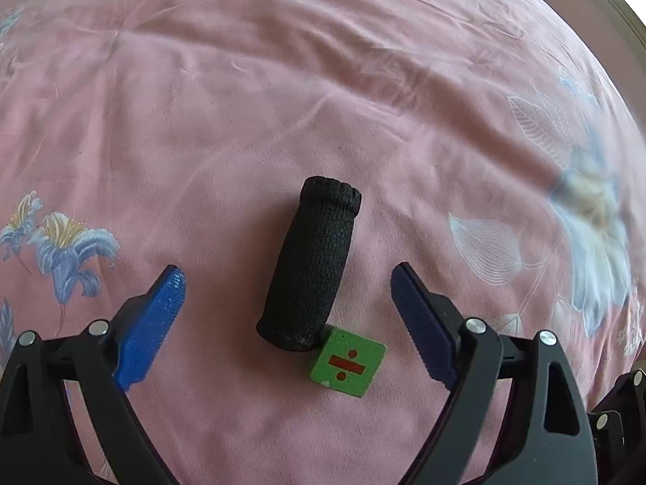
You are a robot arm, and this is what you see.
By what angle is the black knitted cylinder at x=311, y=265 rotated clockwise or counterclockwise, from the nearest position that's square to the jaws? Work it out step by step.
Ends: upper x=335, y=179; lower x=284, y=349
Axis, lower to upper (right, down, forward): (0.27, -0.95, 0.14)
Fingers: (-0.12, -0.43, 0.90)
Result: clockwise by 20°

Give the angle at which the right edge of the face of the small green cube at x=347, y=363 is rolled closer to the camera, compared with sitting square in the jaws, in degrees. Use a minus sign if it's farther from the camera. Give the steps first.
Normal (right, down, forward): (0.13, -0.23, -0.97)
Line between the fingertips: (0.99, -0.01, 0.13)
Result: 0

